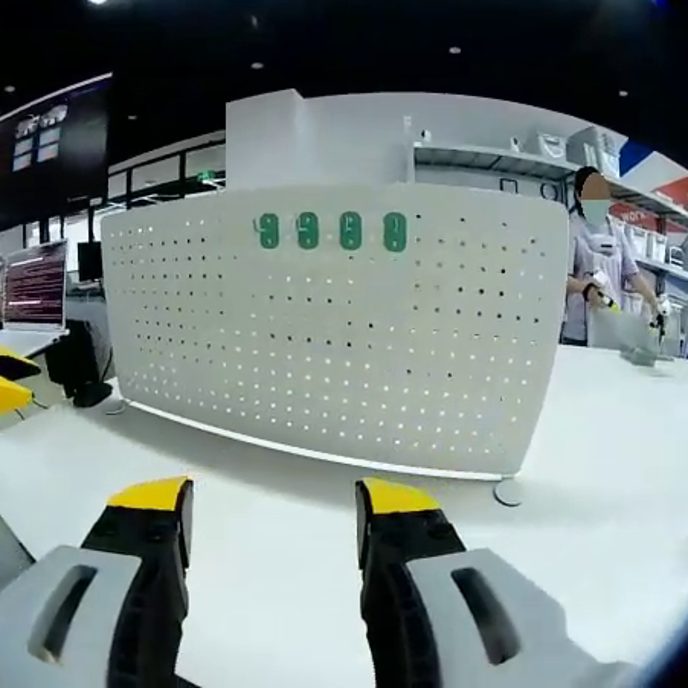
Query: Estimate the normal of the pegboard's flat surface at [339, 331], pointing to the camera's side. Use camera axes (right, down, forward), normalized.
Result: x=-0.20, y=0.29, z=-0.94
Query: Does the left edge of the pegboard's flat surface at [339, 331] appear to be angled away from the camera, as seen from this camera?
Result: Yes
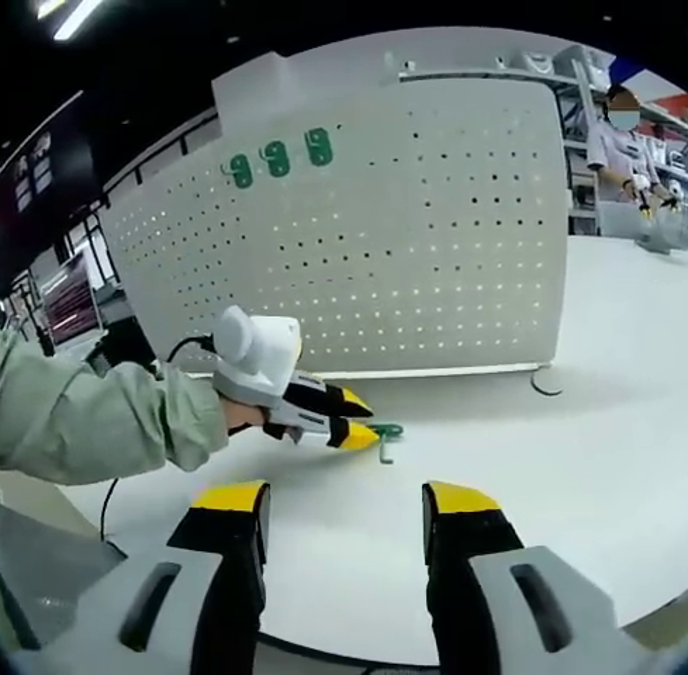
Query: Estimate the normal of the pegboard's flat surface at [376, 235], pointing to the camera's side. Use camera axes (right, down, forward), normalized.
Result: x=-0.22, y=0.53, z=-0.82
